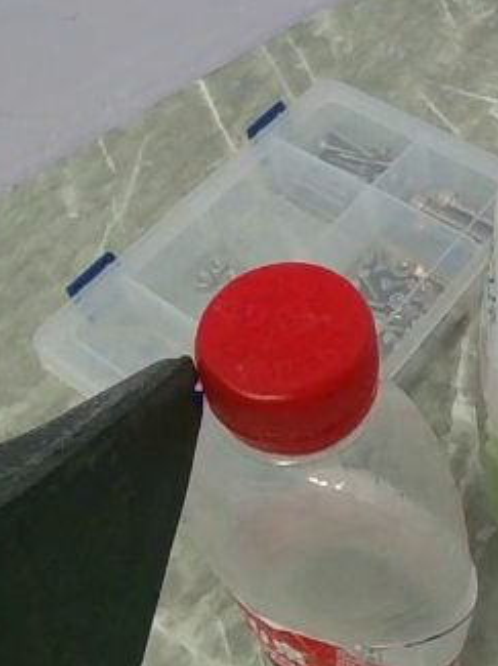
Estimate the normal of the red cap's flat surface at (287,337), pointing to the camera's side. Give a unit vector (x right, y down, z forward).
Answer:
[-0.12, -0.54, -0.83]
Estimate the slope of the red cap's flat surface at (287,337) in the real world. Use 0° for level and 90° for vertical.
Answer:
4°
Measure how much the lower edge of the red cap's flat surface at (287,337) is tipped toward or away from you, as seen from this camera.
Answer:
33° toward
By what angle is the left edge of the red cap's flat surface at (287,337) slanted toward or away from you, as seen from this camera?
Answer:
6° away
